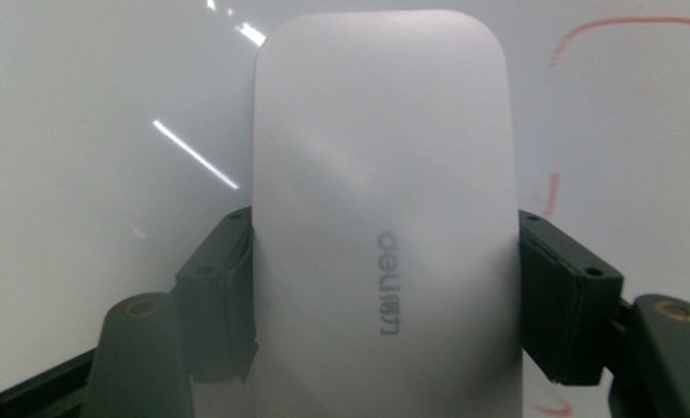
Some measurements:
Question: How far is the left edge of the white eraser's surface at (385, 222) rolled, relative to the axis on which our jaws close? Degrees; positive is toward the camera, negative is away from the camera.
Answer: 0

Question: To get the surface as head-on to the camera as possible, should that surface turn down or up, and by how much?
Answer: turn it 2 deg down

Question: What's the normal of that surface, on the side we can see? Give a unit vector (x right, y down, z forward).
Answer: (0.01, -0.07, -1.00)

